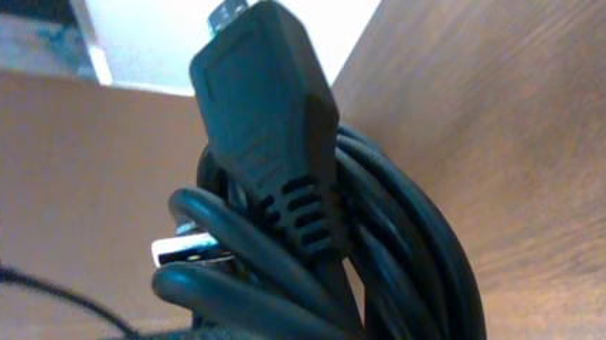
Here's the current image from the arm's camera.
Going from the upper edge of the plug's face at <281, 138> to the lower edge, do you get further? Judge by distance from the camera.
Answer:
no
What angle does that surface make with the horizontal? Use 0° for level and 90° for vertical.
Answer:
51 degrees
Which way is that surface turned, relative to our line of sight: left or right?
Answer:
left
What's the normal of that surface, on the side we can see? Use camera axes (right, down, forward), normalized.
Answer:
[-0.44, -0.33, -0.84]
